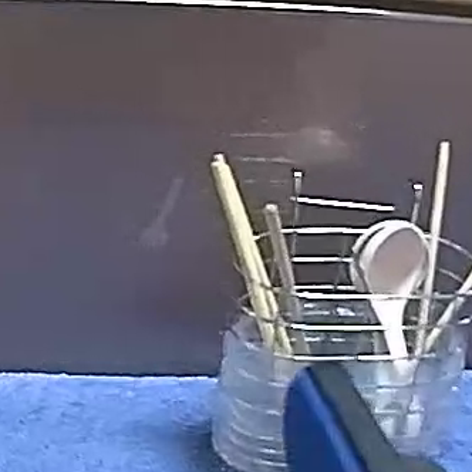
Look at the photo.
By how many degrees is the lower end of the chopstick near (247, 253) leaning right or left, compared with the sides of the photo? 18 deg right.
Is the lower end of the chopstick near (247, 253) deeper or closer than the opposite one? Deeper.
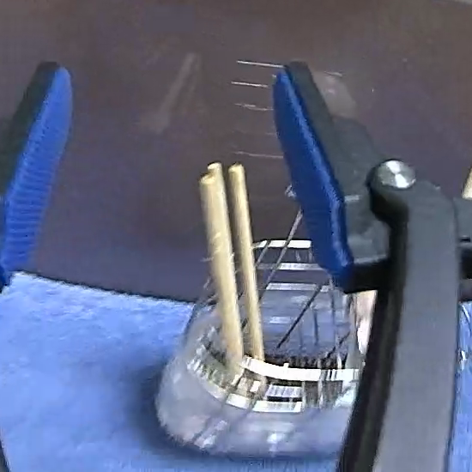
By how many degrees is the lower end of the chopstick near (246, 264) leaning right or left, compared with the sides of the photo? 7 deg right.
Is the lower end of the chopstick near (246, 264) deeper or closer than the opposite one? Deeper.
